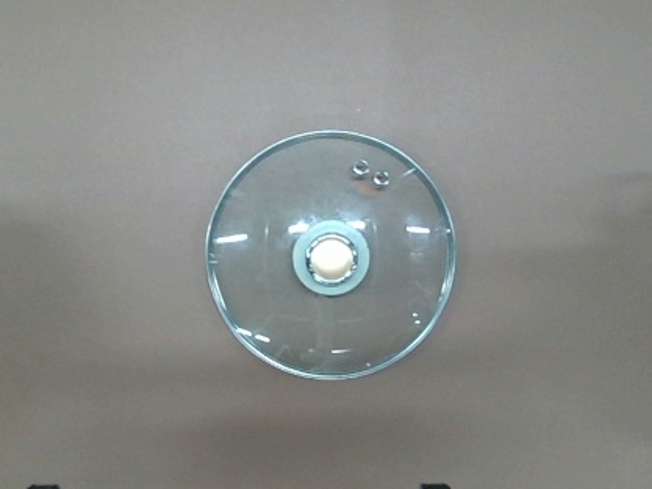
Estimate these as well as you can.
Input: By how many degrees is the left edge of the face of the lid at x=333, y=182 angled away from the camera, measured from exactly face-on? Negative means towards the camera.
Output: -3
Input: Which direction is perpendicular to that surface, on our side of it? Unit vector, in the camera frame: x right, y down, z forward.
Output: x=0.04, y=0.04, z=-1.00
